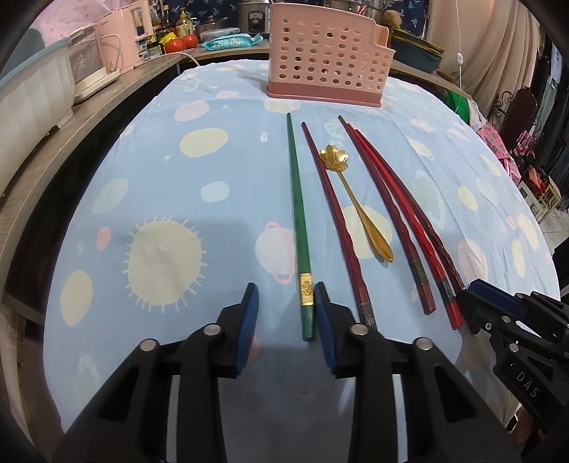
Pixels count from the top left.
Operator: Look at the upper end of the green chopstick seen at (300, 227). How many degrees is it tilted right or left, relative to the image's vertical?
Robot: left by 5 degrees
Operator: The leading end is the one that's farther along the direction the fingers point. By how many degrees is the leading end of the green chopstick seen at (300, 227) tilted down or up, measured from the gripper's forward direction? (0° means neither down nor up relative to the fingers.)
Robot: up by 41 degrees
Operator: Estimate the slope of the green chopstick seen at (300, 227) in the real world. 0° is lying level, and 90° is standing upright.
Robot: 1 degree
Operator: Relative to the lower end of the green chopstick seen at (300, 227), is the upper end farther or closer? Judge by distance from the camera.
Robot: farther
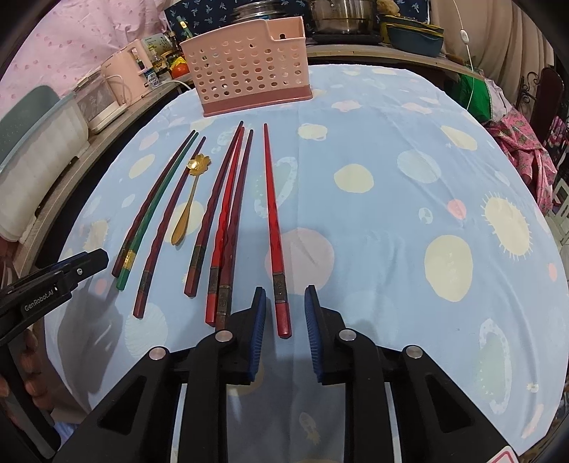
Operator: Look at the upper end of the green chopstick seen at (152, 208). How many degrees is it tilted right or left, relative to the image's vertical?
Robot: right by 26 degrees
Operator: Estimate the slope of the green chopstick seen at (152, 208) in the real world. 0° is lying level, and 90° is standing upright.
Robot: 1 degree
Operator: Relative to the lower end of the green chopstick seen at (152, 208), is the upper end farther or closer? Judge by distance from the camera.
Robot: farther
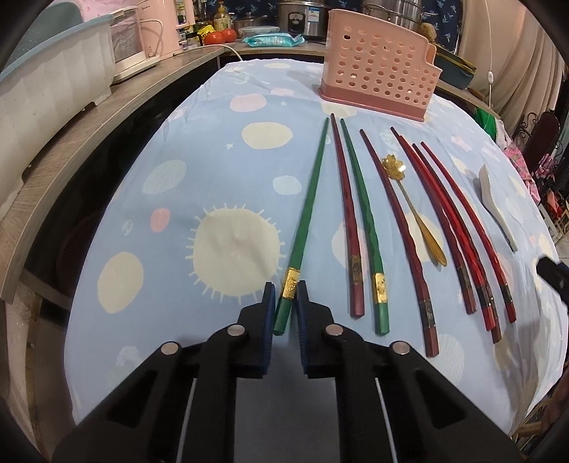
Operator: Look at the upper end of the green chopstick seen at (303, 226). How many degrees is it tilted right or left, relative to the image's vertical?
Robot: right by 13 degrees
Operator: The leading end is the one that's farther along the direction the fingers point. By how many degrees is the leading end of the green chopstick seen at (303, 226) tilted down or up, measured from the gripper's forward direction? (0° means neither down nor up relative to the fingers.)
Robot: up by 41 degrees
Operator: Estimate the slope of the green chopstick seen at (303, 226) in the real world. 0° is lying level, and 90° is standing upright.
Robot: 1 degree
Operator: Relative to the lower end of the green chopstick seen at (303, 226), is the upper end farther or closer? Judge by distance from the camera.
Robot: farther
